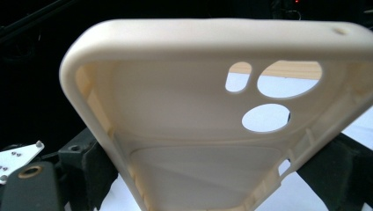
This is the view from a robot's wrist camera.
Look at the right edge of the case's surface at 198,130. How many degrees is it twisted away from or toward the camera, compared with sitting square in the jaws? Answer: 1° away
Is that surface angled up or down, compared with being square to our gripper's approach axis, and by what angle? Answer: 24° down
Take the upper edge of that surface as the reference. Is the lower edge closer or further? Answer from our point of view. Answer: Further
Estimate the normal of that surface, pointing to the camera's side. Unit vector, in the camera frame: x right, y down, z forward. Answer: [0.01, 0.67, -0.74]
